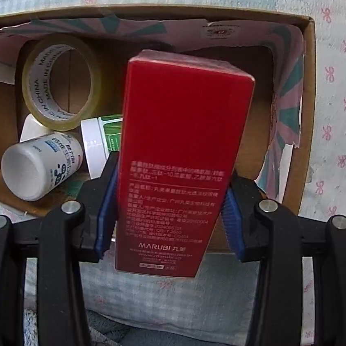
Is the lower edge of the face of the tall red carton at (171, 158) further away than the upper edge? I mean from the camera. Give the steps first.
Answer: Normal (right, down, forward): x=-0.03, y=0.50, z=-0.87
Result: Yes.
